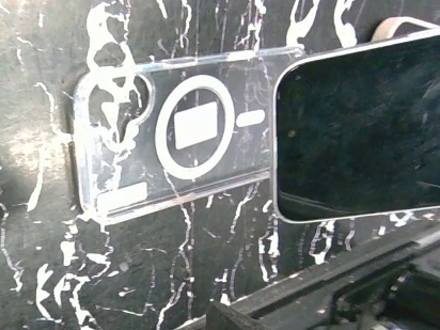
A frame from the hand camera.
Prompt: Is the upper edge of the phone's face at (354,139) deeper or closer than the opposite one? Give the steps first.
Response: Normal (right, down, forward): (-0.10, 0.36, -0.93)
Result: Closer

